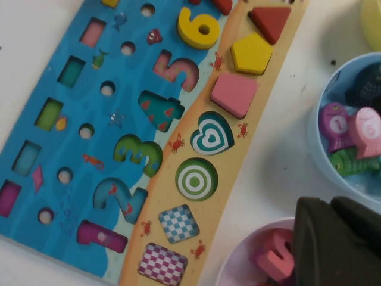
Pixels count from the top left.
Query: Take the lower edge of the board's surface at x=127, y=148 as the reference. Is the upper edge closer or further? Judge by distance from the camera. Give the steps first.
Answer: Normal (right, down, forward): [0.07, -0.20, -0.98]
Result: Further.
